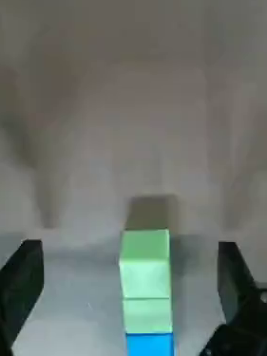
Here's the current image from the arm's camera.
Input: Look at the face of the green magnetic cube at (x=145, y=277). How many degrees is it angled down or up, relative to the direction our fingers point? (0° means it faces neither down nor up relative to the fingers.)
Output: Down by 12 deg
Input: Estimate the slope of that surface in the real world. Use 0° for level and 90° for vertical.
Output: 3 deg
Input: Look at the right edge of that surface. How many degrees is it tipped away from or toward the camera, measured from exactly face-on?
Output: Toward by 4 deg
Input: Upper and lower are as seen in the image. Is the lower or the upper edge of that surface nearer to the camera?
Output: Upper
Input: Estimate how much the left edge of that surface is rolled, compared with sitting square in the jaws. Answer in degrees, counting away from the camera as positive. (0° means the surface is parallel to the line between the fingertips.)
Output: 2
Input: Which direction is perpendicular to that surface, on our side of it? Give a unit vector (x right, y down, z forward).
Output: [-0.09, 0.44, -0.89]
